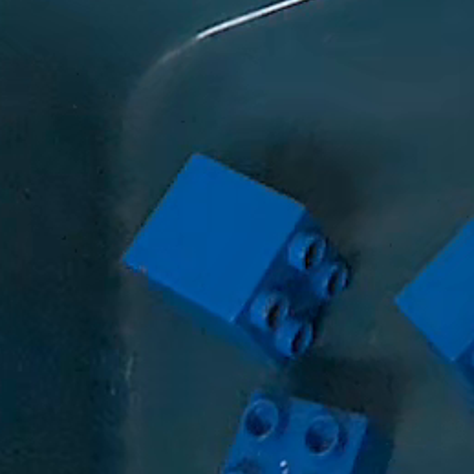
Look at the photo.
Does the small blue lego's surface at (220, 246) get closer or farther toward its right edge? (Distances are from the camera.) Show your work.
Normal (right, down, forward): x=-0.39, y=-0.43, z=-0.81
Result: closer
